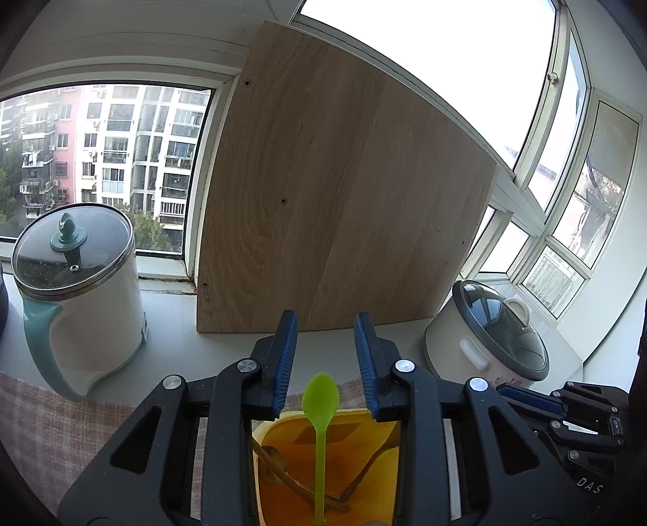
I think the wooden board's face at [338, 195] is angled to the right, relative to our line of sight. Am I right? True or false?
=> True
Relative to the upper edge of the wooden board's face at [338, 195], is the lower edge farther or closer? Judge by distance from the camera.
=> Farther
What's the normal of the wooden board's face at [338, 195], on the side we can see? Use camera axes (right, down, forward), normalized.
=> x=0.41, y=0.47, z=-0.78
